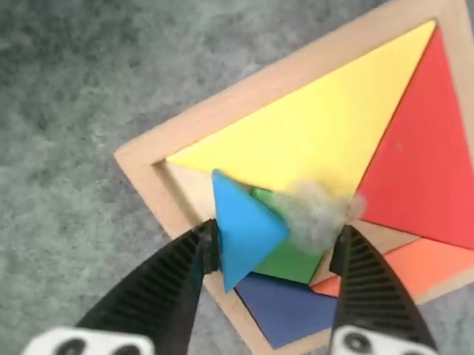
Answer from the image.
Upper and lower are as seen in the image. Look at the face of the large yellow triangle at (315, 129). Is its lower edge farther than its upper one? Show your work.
Normal (right, down, forward): (0.10, 0.33, -0.94)
Result: Yes.
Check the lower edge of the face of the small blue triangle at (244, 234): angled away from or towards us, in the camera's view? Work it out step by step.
Normal (right, down, forward): (0.01, 0.33, -0.95)
Result: Away.
